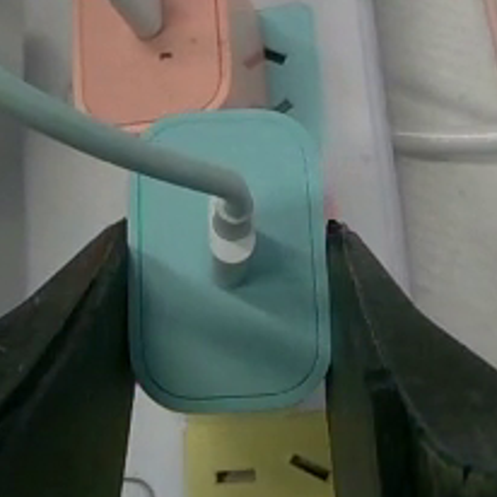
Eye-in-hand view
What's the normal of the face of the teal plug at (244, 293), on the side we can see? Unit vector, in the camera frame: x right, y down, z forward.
(-0.06, -0.17, -0.98)

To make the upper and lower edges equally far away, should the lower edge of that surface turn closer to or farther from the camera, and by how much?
turn it 7° farther from the camera

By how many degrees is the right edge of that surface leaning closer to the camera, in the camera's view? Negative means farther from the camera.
4

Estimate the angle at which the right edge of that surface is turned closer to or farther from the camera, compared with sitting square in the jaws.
2° closer to the camera

